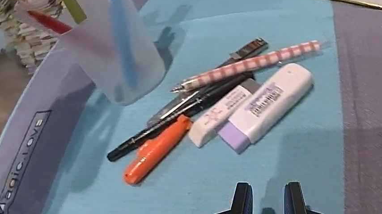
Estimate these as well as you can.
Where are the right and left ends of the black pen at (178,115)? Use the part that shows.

(252,73) and (107,159)

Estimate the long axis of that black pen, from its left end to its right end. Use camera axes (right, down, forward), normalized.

[0.86, -0.50, -0.08]

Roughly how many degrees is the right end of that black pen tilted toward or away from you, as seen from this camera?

8 degrees toward

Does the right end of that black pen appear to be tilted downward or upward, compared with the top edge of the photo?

up

